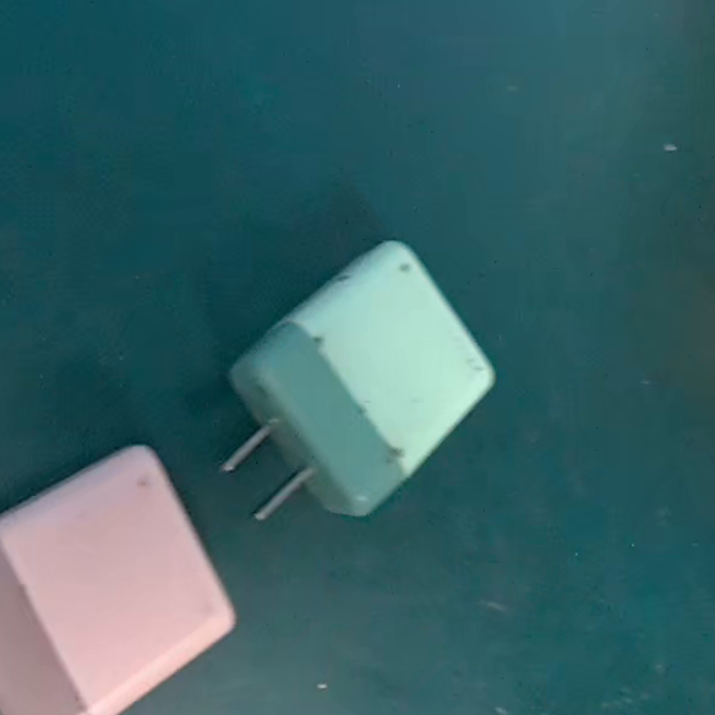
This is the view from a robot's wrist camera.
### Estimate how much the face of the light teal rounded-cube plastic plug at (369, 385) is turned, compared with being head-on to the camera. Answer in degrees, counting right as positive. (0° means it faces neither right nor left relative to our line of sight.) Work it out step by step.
Normal (right, down, forward): x=0.34, y=-0.05, z=-0.94
Result: 20

